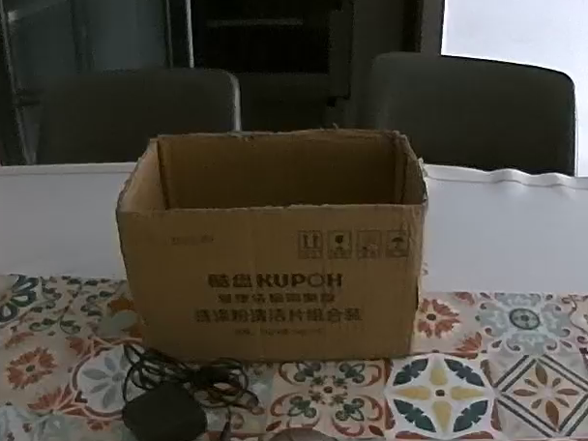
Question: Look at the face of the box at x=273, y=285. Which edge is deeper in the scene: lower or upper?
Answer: The lower edge

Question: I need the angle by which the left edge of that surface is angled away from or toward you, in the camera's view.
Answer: Away from me by 5°

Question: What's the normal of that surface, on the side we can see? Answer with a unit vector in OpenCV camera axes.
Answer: [-0.05, 0.52, -0.86]

